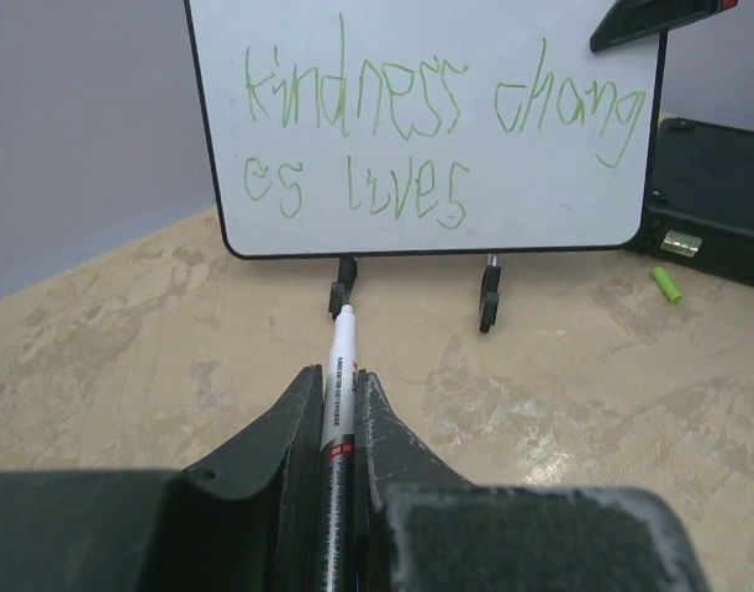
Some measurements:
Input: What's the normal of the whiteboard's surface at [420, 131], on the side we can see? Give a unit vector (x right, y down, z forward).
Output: (-0.16, 0.32, -0.93)
